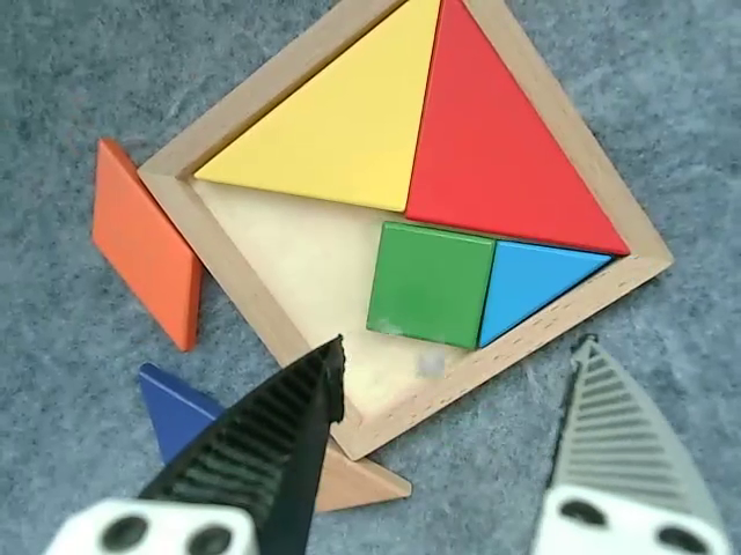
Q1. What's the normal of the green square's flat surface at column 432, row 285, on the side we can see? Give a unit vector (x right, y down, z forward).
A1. [-0.12, 0.16, -0.98]

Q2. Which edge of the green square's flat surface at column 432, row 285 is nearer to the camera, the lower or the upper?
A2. Upper

